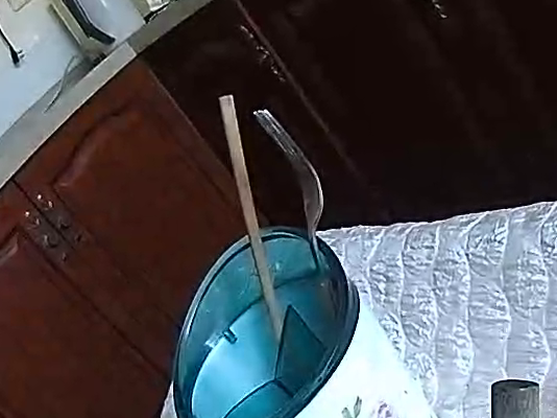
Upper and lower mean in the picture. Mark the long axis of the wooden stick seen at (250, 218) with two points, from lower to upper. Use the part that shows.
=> (281, 340) and (225, 95)
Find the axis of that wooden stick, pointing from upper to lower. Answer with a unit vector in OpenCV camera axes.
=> [0.23, 0.97, 0.00]
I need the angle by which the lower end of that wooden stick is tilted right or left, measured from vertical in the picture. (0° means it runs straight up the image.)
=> right by 13 deg
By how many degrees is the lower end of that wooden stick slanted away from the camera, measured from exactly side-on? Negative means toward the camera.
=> 0
